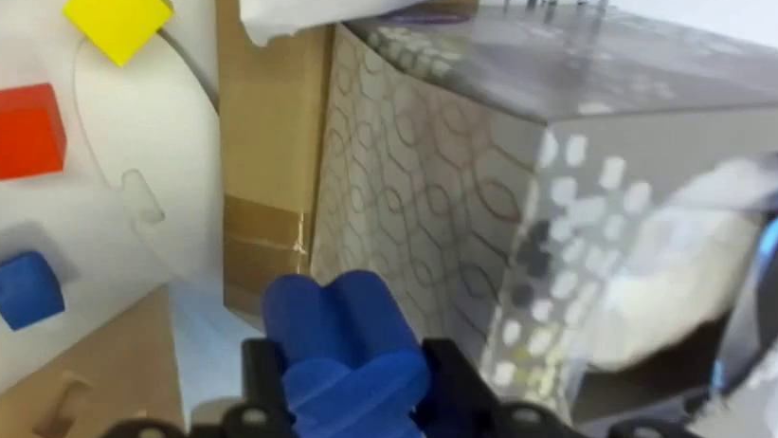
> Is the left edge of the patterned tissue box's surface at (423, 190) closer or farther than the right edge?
Farther.
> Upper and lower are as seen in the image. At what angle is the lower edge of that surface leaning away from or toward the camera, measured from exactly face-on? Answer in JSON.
{"direction": "away", "degrees": 6}
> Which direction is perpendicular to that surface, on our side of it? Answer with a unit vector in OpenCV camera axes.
(-0.91, 0.06, -0.41)
